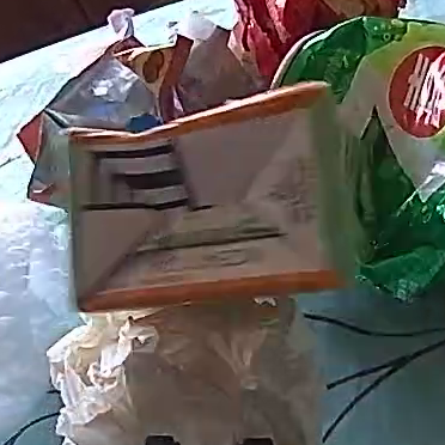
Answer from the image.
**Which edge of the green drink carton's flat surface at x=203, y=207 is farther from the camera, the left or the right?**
The left edge.

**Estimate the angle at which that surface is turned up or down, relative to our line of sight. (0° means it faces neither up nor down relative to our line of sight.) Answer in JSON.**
{"direction": "up", "degrees": 8}

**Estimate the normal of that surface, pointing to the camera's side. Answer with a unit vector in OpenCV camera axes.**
x=-0.28, y=-0.11, z=-0.95

